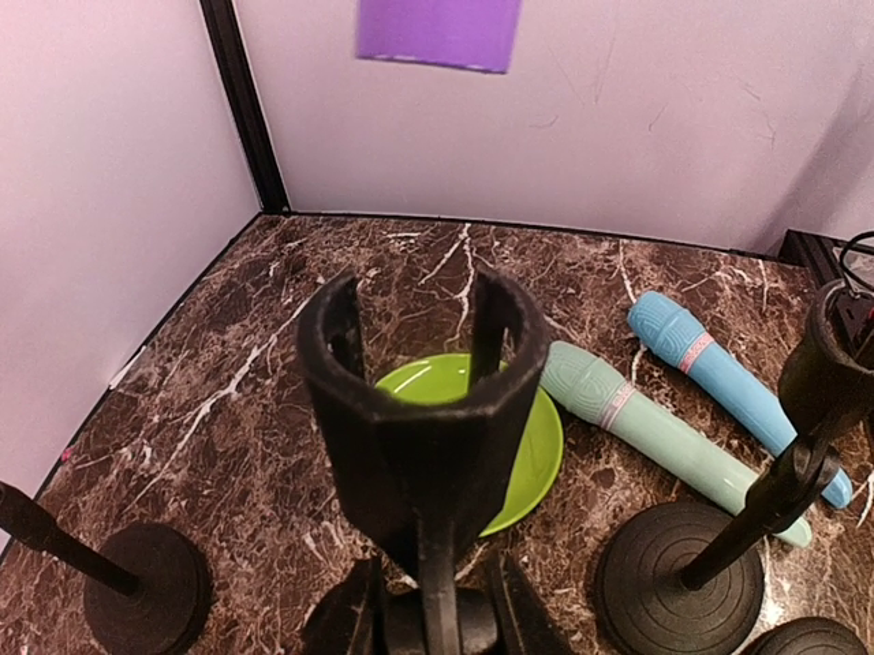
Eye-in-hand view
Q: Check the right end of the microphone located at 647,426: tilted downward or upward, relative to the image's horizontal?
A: Downward.
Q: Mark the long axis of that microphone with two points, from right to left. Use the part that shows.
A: 748,499 and 544,355
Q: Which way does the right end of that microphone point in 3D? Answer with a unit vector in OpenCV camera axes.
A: (0.70, 0.51, -0.50)
